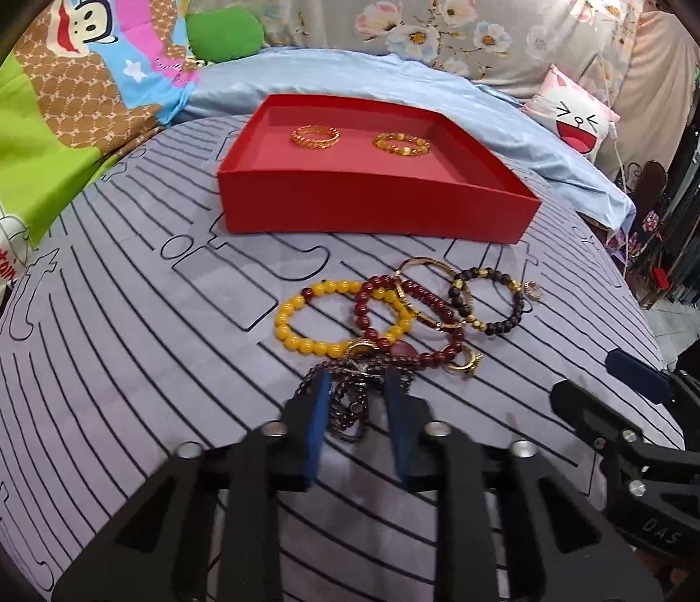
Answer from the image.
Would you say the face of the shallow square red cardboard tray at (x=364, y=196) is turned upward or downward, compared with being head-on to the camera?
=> Down
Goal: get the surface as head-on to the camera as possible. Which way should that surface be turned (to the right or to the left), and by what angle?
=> Turn it left by 10 deg
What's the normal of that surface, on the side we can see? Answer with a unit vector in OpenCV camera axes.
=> x=0.11, y=0.82, z=-0.56
